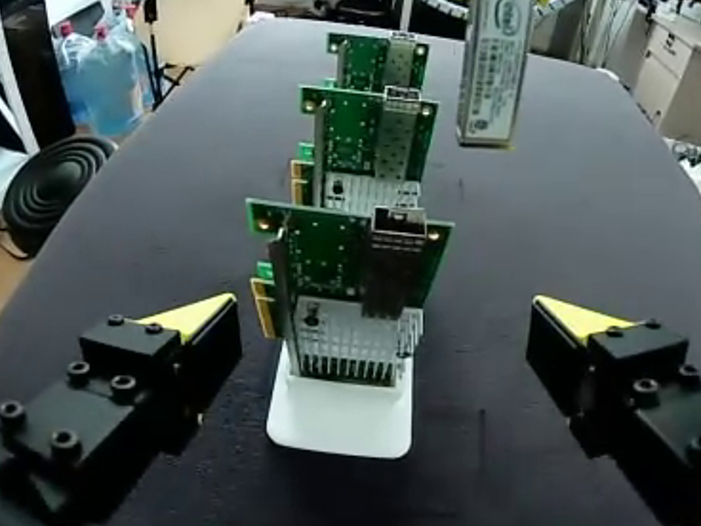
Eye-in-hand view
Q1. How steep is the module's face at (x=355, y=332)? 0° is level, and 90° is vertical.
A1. 87°

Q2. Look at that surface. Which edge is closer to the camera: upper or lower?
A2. the upper edge

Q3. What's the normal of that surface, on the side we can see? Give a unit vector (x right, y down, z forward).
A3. [-0.10, 0.75, -0.65]

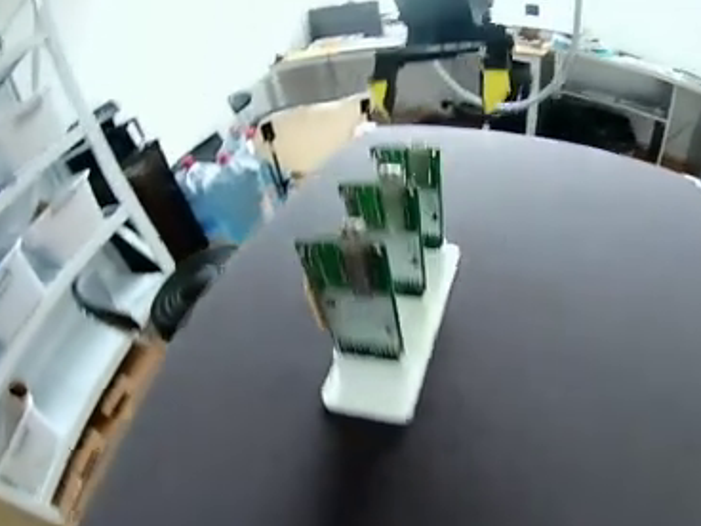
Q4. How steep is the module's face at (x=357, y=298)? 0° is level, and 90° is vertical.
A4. 88°

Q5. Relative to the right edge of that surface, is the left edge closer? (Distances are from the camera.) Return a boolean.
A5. false

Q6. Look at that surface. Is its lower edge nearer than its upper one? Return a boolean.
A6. false

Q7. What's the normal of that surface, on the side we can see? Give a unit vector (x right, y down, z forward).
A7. [-0.27, 0.61, -0.74]

